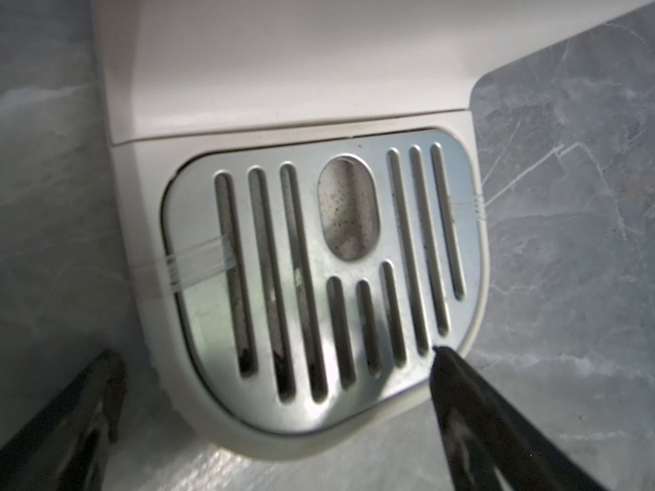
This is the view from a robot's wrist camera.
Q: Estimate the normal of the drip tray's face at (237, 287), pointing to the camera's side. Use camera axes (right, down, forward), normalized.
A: [0.48, 0.03, -0.88]
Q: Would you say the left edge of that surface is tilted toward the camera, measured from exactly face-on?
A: yes
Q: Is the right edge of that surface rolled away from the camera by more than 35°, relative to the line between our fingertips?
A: no
